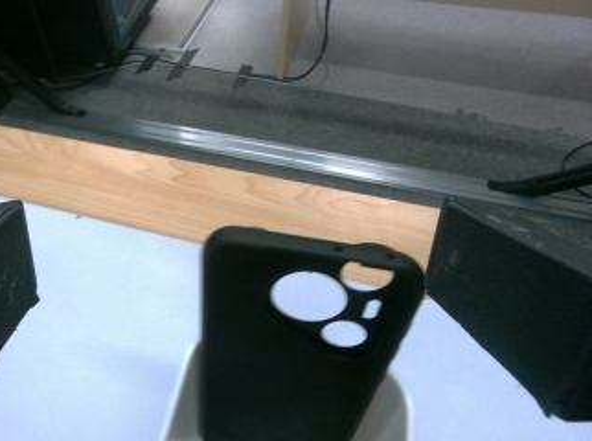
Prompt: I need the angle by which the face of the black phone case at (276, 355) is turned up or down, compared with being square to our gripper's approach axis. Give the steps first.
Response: Normal (right, down, forward): (0.05, 0.54, -0.84)
Fingers: (-0.22, -0.31, 0.92)
Result: 15° down

